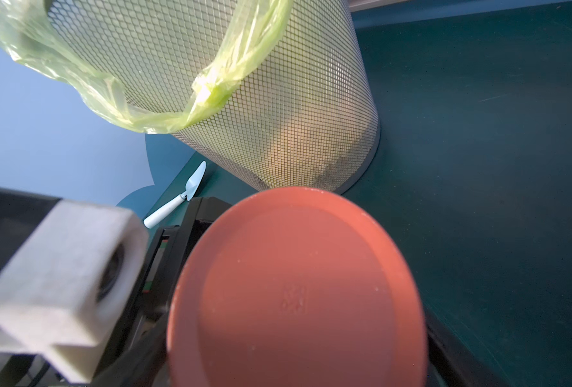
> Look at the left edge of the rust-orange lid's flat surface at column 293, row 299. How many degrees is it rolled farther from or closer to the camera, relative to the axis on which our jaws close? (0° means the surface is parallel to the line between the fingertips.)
3° farther
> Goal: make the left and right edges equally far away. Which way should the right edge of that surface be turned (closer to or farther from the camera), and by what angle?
turn it 2° farther from the camera
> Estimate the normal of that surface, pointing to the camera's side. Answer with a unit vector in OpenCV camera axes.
(-0.06, -0.39, -0.92)
